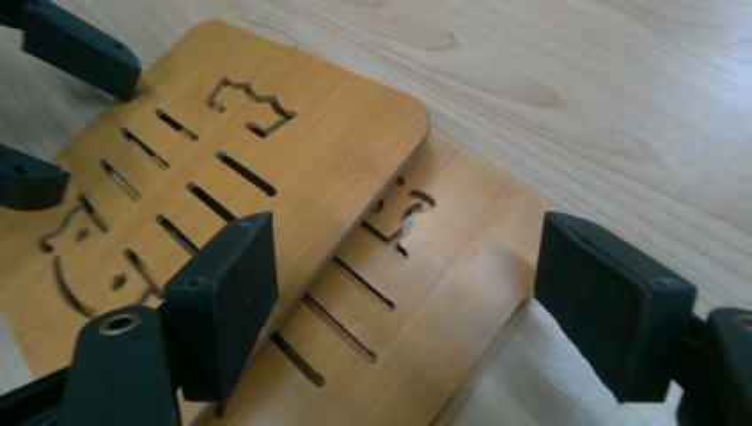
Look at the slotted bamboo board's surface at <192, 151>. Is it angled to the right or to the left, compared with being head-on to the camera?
To the left

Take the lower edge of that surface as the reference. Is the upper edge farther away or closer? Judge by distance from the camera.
Farther away

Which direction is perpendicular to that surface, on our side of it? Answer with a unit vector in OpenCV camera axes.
(-0.21, -0.39, -0.90)

